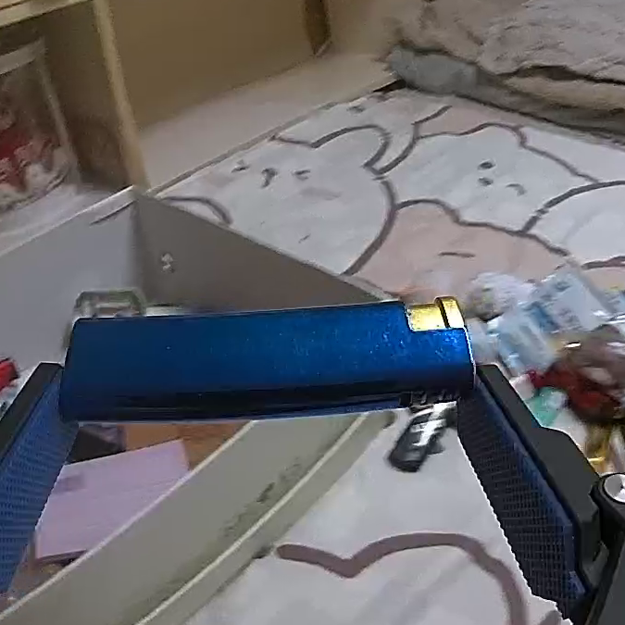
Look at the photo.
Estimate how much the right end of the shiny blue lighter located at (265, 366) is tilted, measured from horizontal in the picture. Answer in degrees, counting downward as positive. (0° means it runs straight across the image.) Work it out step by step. Ends: right (472, 343); left (57, 375)
Result: -4
